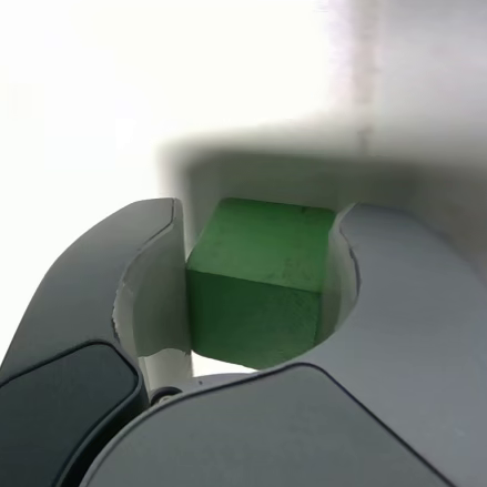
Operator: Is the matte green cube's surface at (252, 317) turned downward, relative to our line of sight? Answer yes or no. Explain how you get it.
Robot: Normal (right, down, forward): (-0.22, 0.46, -0.86)
Result: yes
